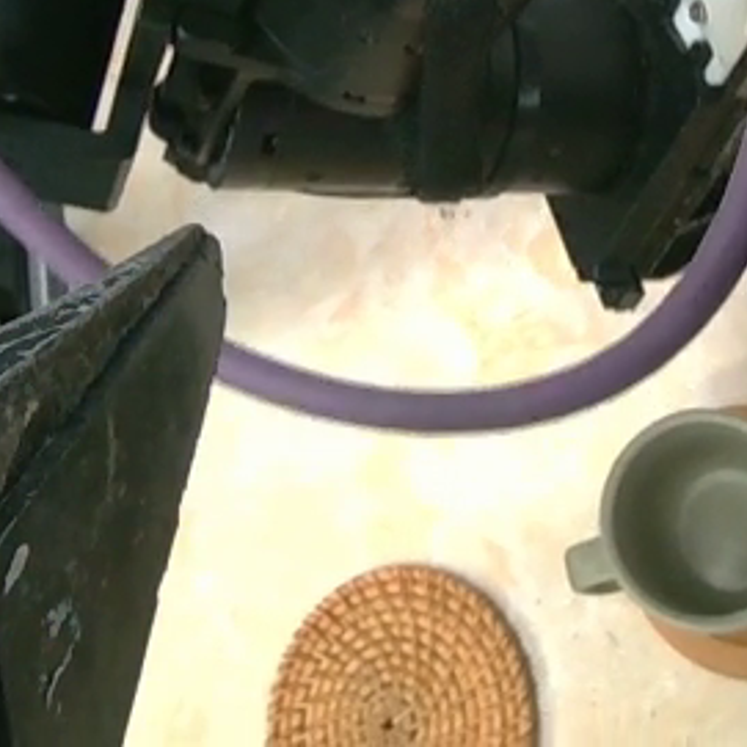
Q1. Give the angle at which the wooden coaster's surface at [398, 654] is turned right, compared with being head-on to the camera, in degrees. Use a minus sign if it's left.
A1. -26

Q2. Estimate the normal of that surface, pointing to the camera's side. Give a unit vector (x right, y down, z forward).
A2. x=-0.46, y=-0.24, z=-0.86

